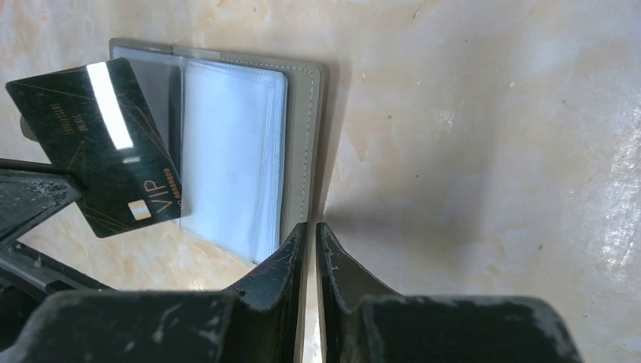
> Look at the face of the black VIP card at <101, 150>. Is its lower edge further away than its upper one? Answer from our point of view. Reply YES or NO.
YES
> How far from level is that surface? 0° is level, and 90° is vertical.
51°
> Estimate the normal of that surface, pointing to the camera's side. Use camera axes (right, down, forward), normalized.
x=0.35, y=0.34, z=-0.88
